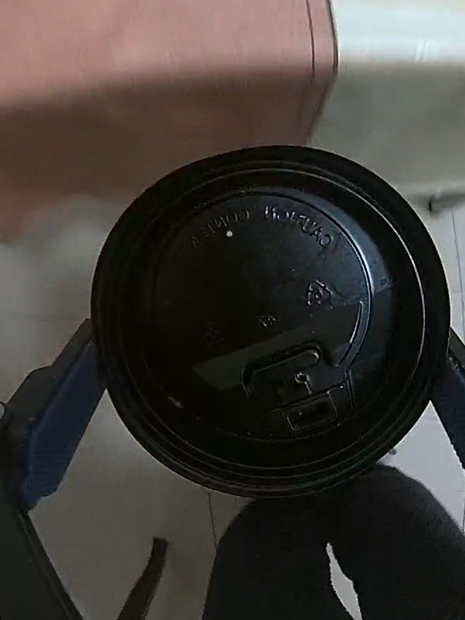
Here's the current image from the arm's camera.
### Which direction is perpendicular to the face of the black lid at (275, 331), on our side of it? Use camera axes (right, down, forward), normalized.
[-0.10, 0.07, -0.99]

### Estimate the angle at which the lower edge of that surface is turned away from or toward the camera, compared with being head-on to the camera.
7 degrees away from the camera

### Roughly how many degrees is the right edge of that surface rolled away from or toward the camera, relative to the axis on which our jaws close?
2 degrees toward the camera

